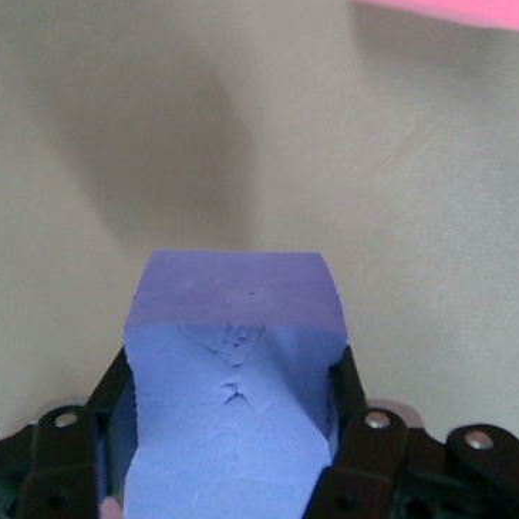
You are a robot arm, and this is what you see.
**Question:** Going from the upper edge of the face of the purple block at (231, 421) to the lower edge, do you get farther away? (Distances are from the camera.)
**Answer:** yes

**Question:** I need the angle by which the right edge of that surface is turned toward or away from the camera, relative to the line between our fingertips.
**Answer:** 3° away from the camera

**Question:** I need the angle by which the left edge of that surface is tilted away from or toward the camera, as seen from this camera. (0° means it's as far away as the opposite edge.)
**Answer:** 0°

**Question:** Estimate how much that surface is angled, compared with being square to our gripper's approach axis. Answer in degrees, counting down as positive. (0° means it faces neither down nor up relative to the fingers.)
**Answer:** 6

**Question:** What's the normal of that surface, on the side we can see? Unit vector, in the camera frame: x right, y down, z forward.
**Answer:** [0.04, 0.31, -0.95]

